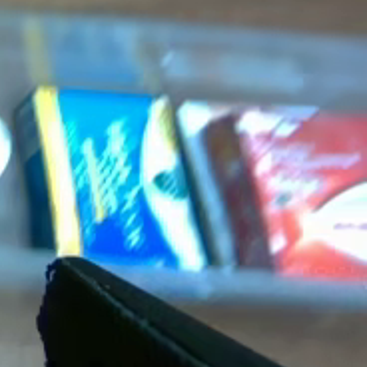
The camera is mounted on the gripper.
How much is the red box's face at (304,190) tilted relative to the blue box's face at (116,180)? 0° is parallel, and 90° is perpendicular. 7 degrees.
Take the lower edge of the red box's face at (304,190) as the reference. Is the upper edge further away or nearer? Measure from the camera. Further away.
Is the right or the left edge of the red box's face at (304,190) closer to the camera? Left.
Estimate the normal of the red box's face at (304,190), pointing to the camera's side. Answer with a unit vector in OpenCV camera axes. [0.53, -0.22, -0.82]
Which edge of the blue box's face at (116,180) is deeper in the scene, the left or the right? Right.
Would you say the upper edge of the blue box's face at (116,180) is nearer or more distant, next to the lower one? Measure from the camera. More distant.
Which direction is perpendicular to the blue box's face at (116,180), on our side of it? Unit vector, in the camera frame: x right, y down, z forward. [0.50, -0.33, -0.80]
